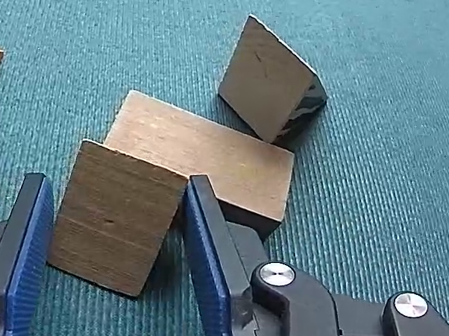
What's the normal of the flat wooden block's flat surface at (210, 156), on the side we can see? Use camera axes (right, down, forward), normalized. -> (0.32, -0.48, -0.82)
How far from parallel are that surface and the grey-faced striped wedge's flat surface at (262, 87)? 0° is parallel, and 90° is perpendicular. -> 89 degrees
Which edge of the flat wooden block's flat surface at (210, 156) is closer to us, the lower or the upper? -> the lower edge
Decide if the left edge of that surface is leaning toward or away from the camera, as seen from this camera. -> toward the camera
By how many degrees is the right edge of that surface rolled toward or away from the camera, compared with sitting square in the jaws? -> 6 degrees away from the camera
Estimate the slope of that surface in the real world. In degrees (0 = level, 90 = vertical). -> 1 degree
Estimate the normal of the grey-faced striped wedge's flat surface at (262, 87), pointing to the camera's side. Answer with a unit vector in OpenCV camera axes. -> (-0.70, 0.47, -0.53)
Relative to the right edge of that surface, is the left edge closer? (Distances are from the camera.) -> no
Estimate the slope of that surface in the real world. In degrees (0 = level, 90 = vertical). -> 90 degrees
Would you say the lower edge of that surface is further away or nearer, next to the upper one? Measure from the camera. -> further away
